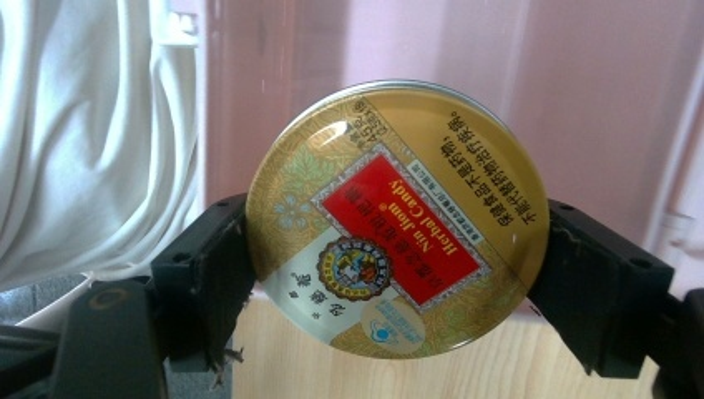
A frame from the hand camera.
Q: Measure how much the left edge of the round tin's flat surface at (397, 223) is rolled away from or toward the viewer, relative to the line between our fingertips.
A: Away from the viewer by 4 degrees.
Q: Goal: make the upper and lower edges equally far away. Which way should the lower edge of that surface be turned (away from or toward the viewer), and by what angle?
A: Turn it toward the viewer by 22 degrees.
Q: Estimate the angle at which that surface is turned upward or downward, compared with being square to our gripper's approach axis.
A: 0 degrees.
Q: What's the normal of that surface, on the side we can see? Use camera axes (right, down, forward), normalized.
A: x=-0.07, y=0.31, z=-0.95
